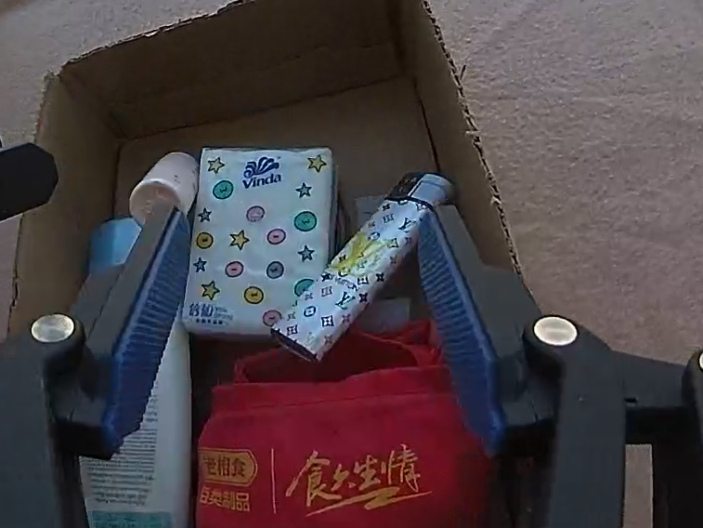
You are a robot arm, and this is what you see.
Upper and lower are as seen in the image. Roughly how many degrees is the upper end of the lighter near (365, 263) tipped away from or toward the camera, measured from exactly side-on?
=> away from the camera by 28°
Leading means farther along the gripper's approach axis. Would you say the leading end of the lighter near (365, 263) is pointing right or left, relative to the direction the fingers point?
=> right
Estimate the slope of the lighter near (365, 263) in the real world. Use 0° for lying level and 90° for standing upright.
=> 18°
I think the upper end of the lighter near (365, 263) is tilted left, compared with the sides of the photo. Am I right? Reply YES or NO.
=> NO
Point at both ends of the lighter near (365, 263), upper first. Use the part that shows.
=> (434, 171) and (293, 353)
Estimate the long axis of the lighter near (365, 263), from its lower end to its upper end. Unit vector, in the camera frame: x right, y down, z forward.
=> (0.55, -0.71, 0.44)
